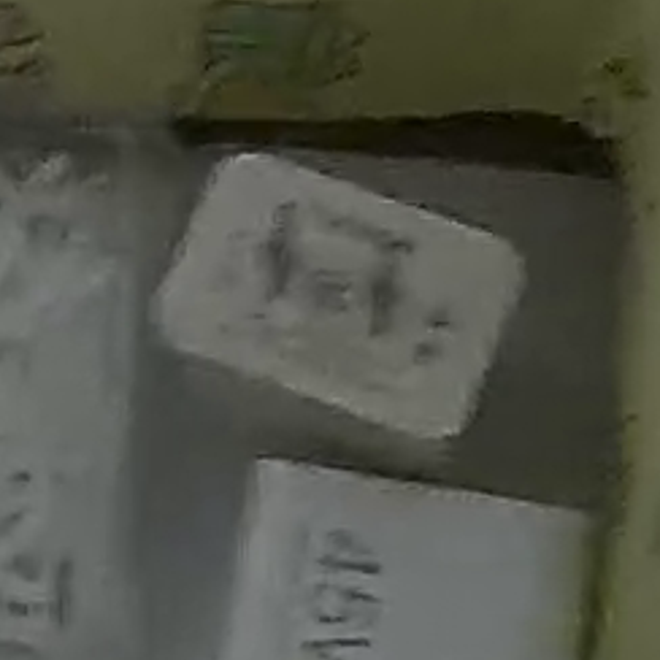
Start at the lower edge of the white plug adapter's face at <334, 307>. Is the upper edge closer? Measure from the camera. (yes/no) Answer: no
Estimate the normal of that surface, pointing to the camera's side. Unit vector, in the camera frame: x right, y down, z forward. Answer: [-0.07, -0.28, -0.96]
